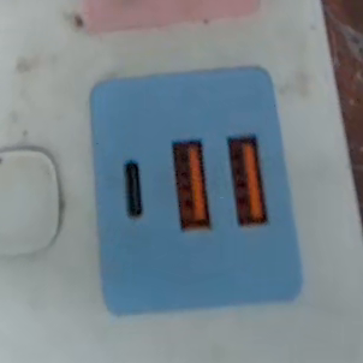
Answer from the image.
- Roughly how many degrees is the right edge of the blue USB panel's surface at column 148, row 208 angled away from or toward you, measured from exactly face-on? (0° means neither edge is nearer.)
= 0 degrees
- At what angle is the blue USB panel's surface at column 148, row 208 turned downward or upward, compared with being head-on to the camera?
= 7 degrees down
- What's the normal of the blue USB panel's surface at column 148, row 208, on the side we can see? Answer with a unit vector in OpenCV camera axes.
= x=0.04, y=0.10, z=-0.99
